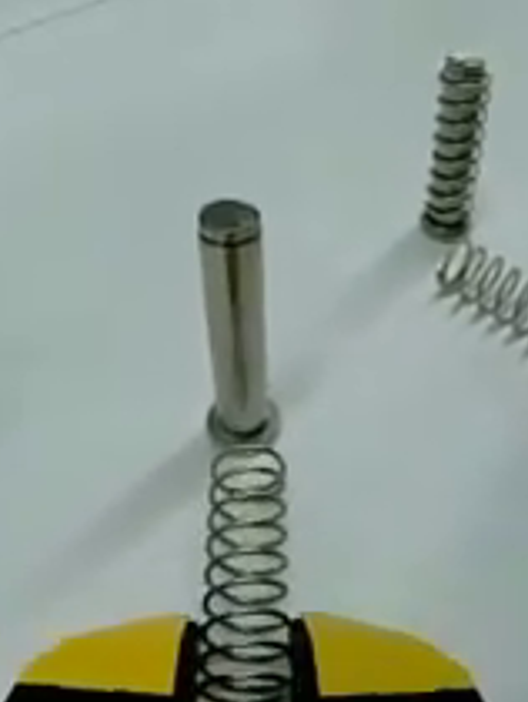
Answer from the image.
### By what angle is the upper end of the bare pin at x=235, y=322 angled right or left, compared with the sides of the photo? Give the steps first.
Ends: upper x=227, y=201; lower x=243, y=444
Result: Left by 4 deg

